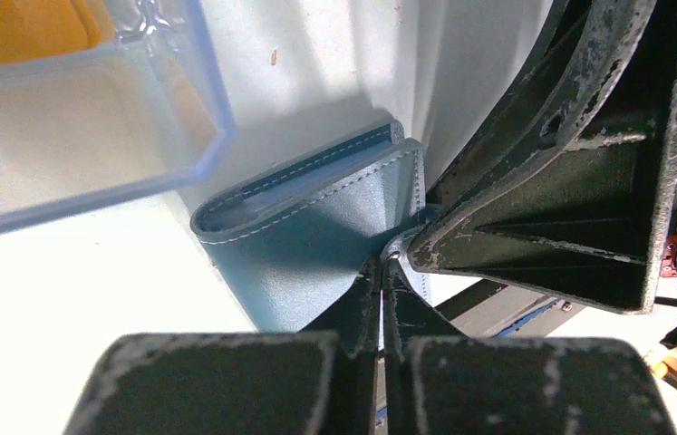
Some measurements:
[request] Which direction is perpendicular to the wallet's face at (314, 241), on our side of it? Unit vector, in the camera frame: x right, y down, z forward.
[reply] [0.47, 0.47, -0.75]
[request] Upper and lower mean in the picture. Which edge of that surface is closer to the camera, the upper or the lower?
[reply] The upper edge
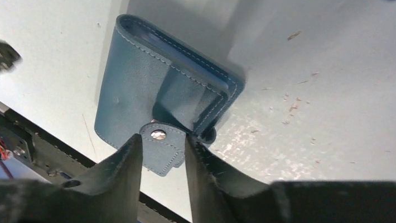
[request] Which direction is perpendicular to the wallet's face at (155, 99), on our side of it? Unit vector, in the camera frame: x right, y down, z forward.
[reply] [-0.34, 0.59, -0.74]
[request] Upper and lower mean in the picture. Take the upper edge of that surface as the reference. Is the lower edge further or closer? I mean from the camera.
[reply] Further
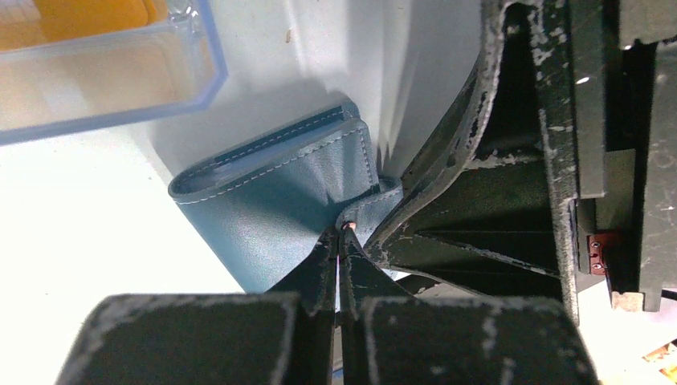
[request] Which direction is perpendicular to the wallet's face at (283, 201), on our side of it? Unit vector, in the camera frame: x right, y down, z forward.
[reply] [0.36, 0.51, -0.78]
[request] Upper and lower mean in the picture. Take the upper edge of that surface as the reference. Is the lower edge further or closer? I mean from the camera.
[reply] Further
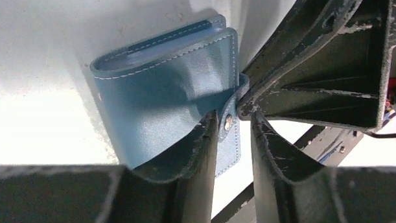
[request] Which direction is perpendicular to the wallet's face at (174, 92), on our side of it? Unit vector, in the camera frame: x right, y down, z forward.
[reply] [0.53, 0.46, -0.71]
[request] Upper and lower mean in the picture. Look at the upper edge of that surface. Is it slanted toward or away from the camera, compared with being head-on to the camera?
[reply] Toward the camera
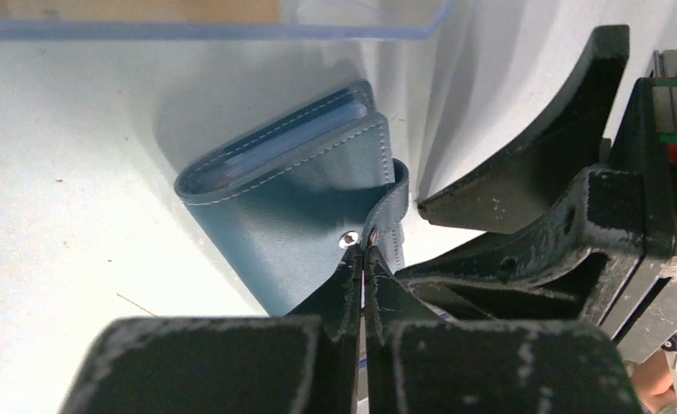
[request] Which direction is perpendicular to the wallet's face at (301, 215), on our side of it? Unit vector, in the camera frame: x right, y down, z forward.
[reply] [0.40, 0.54, -0.74]
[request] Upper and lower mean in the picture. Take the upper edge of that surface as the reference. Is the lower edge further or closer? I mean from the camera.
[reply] Further
